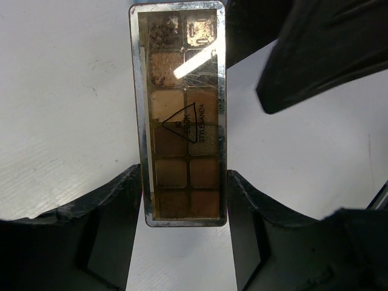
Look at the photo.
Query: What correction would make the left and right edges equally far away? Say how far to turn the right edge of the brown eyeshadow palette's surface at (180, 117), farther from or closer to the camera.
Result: Turn it 5 deg farther from the camera
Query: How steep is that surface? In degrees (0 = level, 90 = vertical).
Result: 32 deg
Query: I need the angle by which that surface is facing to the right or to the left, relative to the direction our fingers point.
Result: 2 deg to the left
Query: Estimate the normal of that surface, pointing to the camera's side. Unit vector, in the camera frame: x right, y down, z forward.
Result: (-0.03, 0.20, -0.98)
